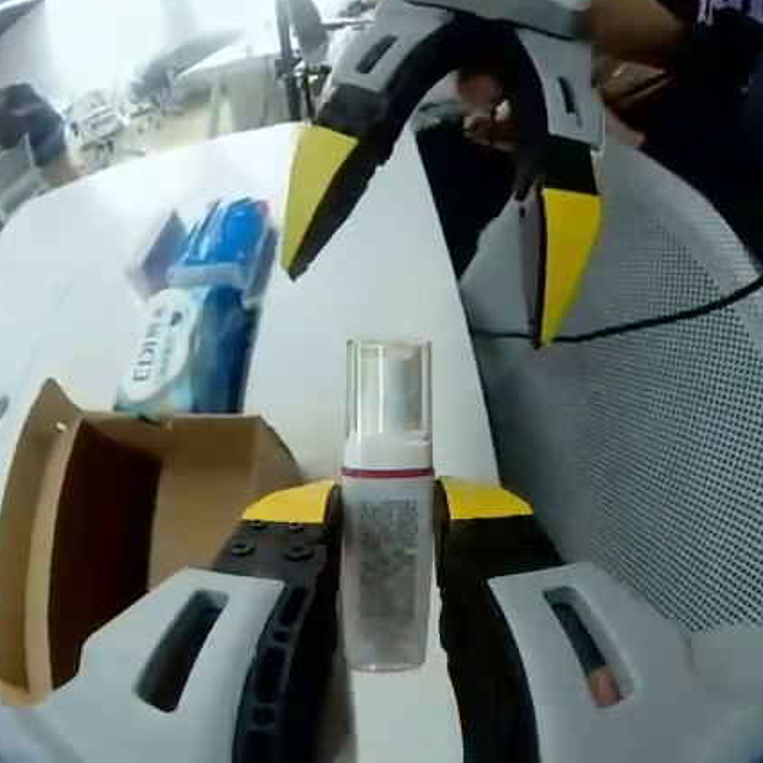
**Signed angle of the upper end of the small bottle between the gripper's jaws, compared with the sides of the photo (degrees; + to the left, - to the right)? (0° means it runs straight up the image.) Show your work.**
Ends: upper (394, 342); lower (380, 670)
Result: -2

